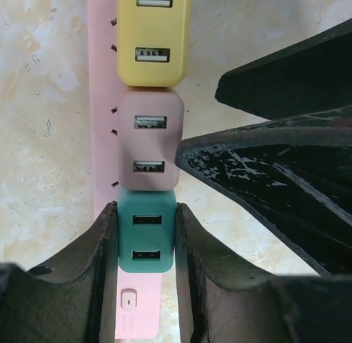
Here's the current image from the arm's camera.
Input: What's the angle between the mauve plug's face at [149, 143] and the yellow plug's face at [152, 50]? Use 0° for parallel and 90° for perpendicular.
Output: 1°
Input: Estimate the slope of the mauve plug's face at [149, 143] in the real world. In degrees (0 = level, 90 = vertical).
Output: 1°
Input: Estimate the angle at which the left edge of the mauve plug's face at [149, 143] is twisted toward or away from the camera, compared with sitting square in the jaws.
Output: toward the camera by 2°
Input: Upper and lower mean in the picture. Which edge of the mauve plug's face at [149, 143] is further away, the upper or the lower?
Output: the lower edge
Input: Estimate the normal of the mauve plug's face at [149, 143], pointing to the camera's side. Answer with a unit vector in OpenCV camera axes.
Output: x=0.12, y=0.35, z=-0.93
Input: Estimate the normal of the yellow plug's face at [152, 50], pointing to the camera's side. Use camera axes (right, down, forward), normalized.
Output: x=0.10, y=0.35, z=-0.93
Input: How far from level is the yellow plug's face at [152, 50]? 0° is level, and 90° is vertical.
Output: 1°
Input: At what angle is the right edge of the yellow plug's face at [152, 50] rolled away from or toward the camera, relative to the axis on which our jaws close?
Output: away from the camera by 1°
